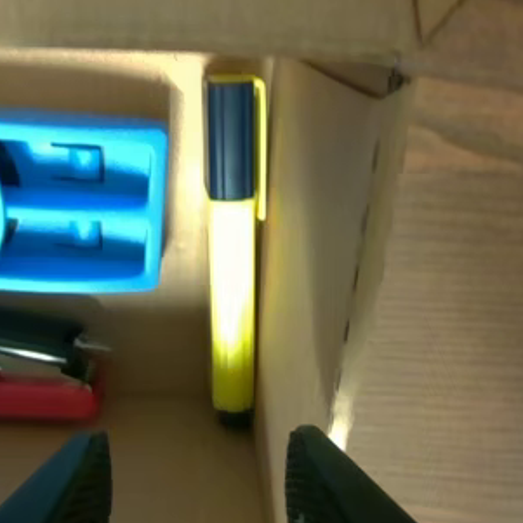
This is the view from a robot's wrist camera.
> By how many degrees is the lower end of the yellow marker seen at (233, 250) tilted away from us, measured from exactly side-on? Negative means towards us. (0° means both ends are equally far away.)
25
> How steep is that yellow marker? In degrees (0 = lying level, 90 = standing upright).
0°
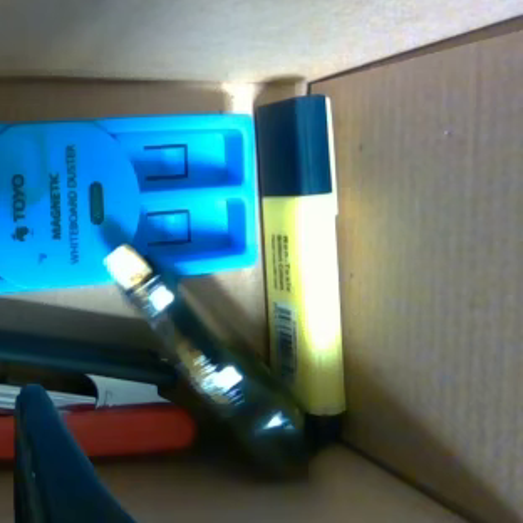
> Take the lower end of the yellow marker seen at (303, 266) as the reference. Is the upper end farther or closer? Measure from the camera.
Closer
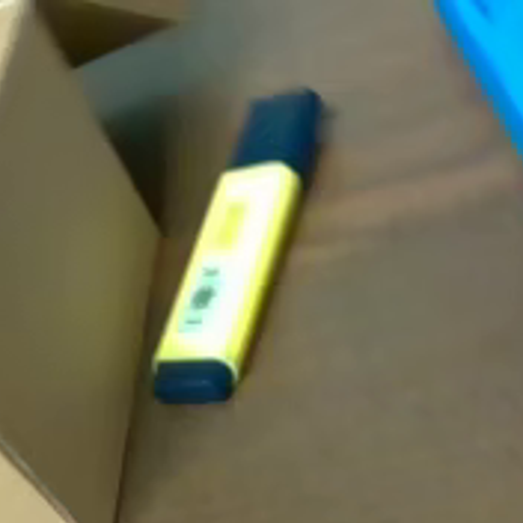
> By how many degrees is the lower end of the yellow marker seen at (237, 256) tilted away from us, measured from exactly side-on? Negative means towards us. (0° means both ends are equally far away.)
-40
